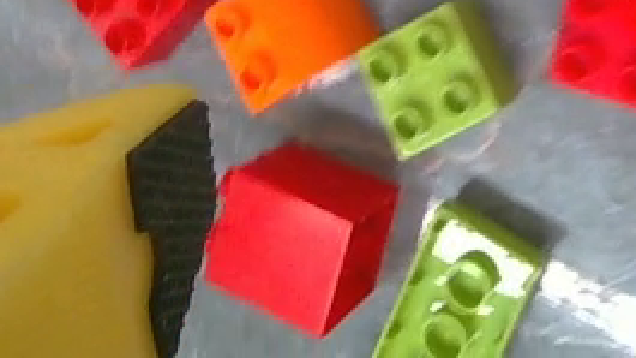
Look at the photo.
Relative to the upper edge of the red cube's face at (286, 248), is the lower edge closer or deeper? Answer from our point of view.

Deeper

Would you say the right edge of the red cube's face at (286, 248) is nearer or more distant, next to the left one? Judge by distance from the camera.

Nearer

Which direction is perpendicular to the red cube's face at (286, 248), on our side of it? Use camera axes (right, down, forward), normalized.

[-0.47, 0.25, -0.84]

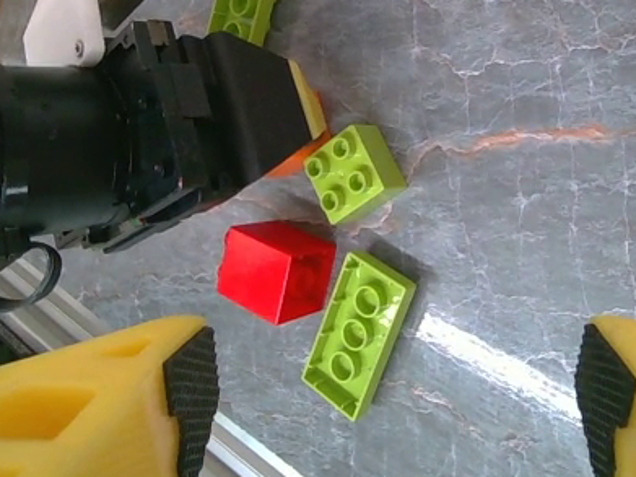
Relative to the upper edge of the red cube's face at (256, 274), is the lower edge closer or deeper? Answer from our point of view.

Deeper

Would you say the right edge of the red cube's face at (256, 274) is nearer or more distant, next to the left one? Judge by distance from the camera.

Nearer

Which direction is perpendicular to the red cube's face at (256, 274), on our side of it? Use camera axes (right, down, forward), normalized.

[-0.62, 0.10, -0.78]

